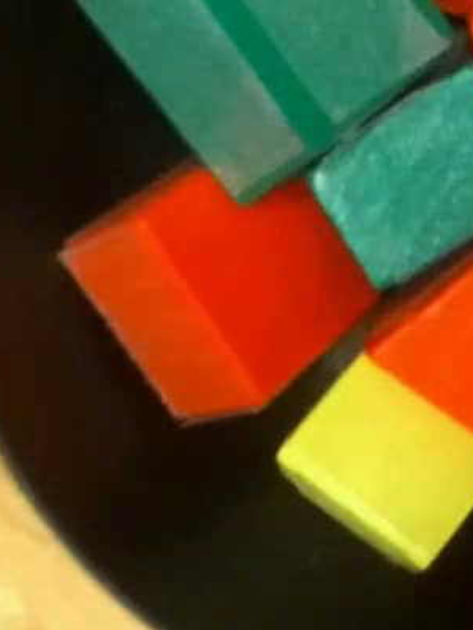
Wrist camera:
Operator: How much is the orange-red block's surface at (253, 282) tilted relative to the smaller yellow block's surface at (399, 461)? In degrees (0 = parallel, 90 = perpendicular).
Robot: 37 degrees
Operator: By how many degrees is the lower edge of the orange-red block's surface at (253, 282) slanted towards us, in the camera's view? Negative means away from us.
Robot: 2
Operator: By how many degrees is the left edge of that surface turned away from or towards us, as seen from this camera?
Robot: towards by 30 degrees
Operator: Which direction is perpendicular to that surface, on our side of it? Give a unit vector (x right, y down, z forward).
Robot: [0.49, 0.00, -0.87]
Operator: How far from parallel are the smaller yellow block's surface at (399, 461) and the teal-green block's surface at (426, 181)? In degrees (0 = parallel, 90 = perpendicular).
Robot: 23 degrees
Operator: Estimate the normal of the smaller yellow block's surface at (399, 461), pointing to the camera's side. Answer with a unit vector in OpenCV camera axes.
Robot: [-0.14, -0.07, -0.99]
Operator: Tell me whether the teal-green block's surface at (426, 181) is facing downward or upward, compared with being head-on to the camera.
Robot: down
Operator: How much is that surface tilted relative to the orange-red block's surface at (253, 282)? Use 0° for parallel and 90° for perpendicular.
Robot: 43 degrees
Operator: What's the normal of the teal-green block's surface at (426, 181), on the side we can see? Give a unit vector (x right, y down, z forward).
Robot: [-0.17, 0.32, -0.93]
